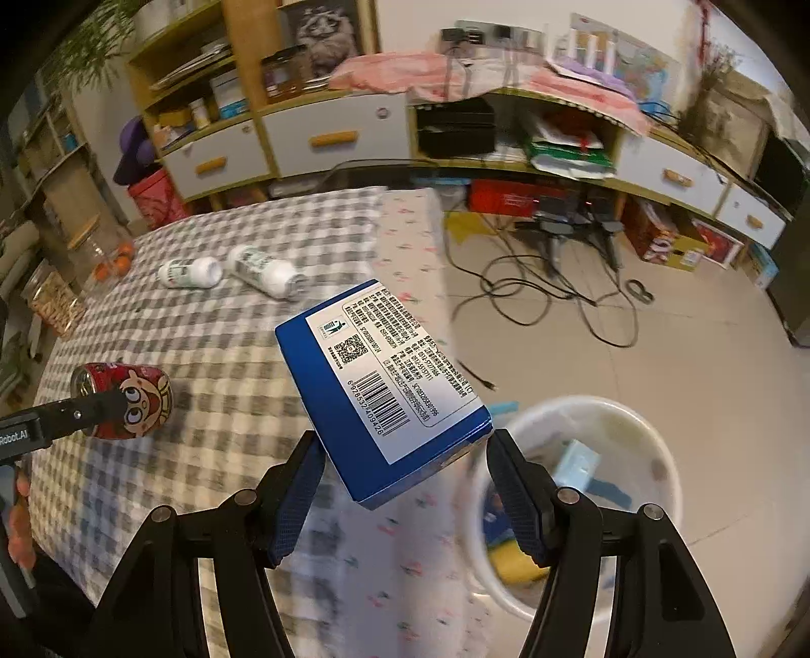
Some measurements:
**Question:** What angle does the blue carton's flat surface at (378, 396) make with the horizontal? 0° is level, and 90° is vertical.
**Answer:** 3 degrees.

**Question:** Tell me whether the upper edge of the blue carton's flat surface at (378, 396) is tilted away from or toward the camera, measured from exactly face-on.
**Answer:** Away.

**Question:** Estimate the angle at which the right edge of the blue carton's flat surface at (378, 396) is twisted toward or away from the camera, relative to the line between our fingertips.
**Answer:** Toward by 5 degrees.

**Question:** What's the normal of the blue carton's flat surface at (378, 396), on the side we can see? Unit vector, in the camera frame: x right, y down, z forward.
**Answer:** (-0.09, -0.61, -0.79)

